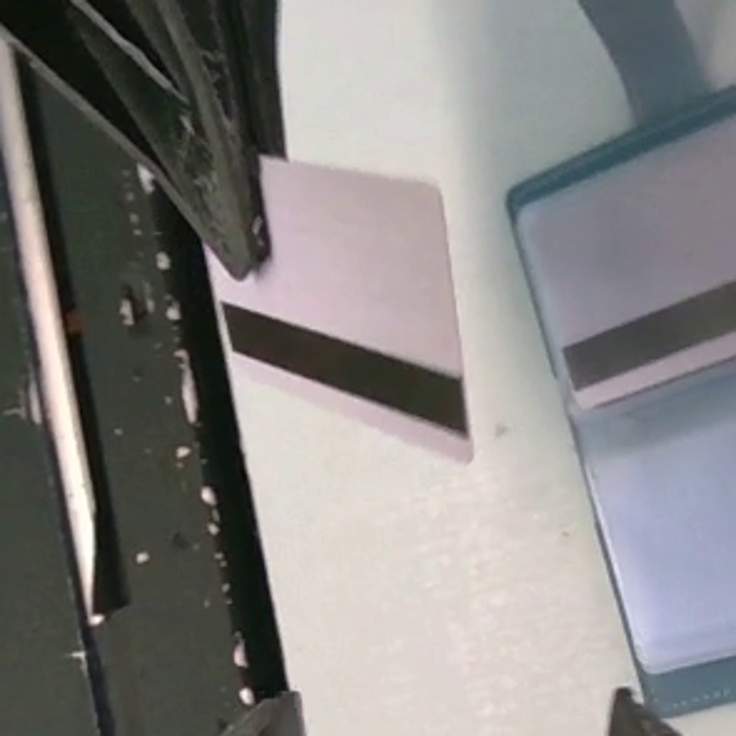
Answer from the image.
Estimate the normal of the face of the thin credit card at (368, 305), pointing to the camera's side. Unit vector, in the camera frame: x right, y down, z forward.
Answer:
x=-0.78, y=0.06, z=-0.62
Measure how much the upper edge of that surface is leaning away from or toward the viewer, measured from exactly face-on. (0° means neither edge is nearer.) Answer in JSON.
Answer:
{"direction": "toward", "degrees": 2}
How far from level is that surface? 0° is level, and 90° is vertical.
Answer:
28 deg.
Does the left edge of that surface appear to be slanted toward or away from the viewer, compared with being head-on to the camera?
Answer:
Away.
